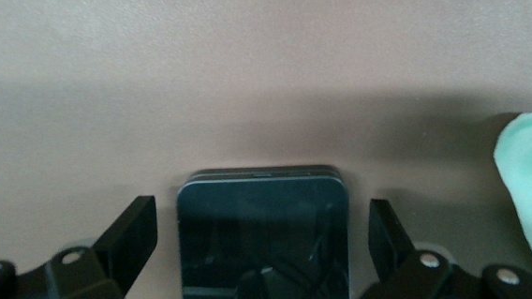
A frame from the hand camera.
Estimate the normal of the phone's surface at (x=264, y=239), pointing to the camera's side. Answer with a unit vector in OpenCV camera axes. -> [-0.06, 0.23, -0.97]
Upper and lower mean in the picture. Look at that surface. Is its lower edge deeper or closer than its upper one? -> Deeper.
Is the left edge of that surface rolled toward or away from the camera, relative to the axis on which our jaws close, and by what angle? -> 0°.
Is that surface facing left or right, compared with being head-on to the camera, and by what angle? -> 4° left.
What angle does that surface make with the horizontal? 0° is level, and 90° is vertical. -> 1°.
